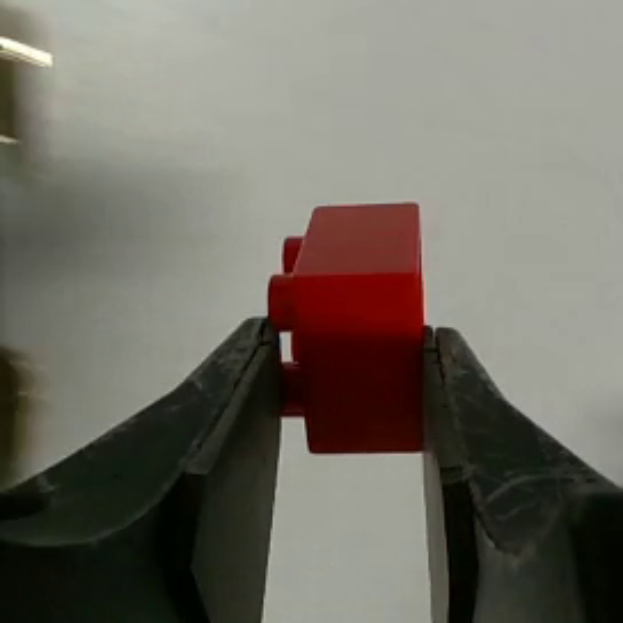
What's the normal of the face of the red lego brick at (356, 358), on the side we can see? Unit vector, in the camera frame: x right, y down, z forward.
x=-0.09, y=0.39, z=-0.92
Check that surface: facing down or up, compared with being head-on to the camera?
down
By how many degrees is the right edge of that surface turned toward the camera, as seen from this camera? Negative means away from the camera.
3
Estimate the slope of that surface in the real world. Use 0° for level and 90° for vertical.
34 deg
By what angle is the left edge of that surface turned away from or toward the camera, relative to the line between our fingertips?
0 deg
